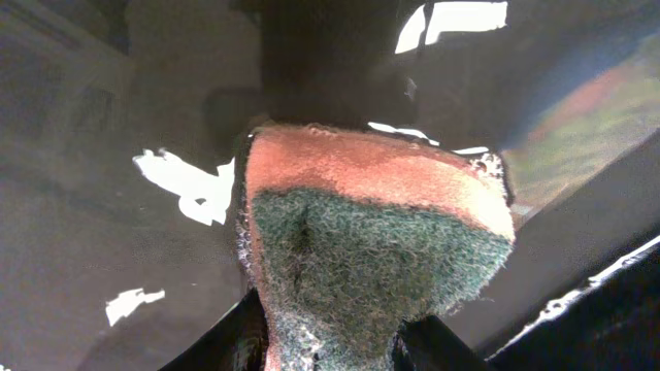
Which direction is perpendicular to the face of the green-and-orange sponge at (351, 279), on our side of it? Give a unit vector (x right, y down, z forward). [-0.10, 0.44, -0.89]
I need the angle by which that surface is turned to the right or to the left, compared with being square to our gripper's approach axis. to the left by 5 deg
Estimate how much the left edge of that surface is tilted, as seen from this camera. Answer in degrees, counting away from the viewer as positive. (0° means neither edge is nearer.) 4
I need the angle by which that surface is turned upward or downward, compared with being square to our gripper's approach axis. 0 deg
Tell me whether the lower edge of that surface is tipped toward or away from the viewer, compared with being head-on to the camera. away from the viewer
